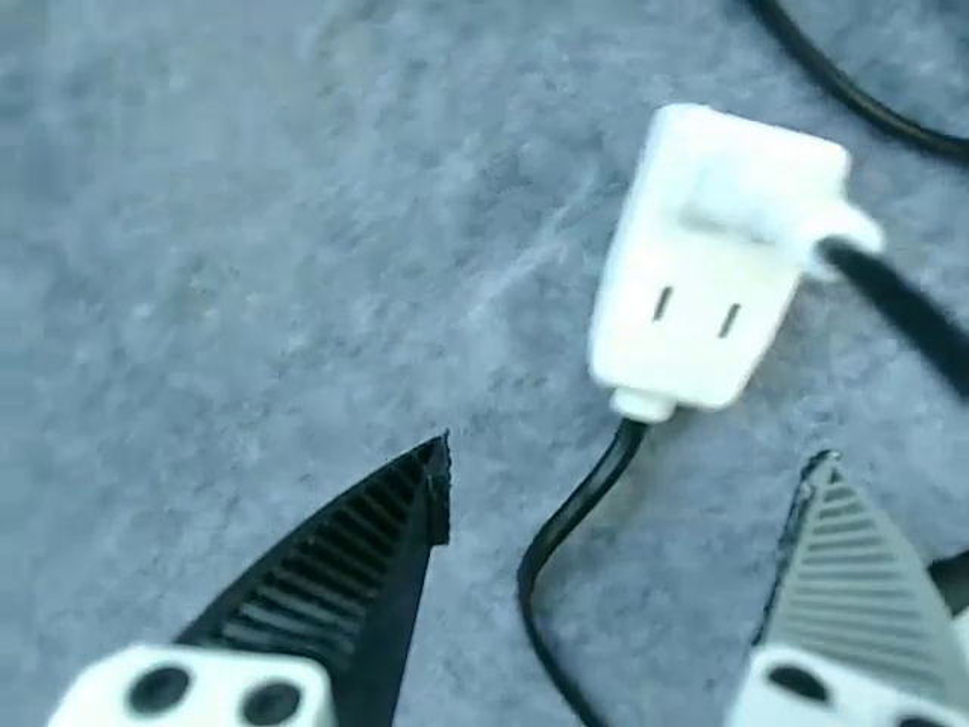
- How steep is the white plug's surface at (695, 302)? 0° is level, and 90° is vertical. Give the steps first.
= Normal (right, down, forward): (-0.15, 0.46, -0.87)
Up: (-0.15, 0.39, -0.91)
Result: 5°
